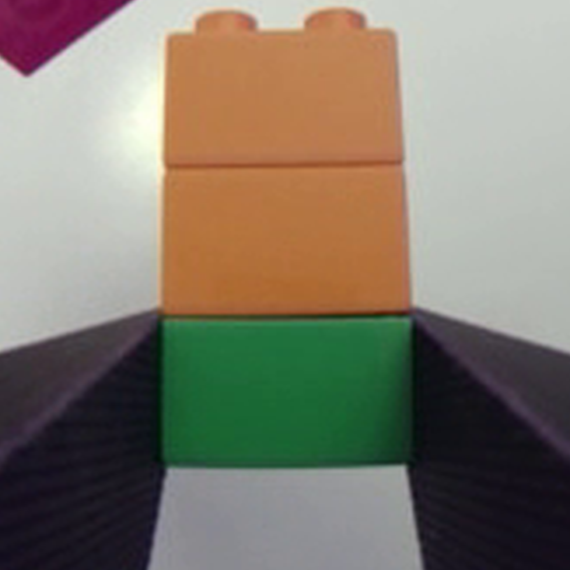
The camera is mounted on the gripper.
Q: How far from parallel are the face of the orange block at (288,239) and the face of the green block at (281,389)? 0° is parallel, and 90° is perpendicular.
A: 3 deg
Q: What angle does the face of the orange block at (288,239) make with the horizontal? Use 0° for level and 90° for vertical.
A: 20 deg
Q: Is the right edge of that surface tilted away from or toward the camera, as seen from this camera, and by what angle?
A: 0 deg
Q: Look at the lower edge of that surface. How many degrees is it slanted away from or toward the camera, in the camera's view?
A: 7 deg toward
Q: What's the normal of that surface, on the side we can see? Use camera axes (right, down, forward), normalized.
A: [-0.01, -0.07, -1.00]
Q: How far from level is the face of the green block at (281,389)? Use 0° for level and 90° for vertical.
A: 22 deg
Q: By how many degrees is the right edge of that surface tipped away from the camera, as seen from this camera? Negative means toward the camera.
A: -1
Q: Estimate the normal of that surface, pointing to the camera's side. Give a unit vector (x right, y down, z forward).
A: [-0.02, -0.02, -1.00]
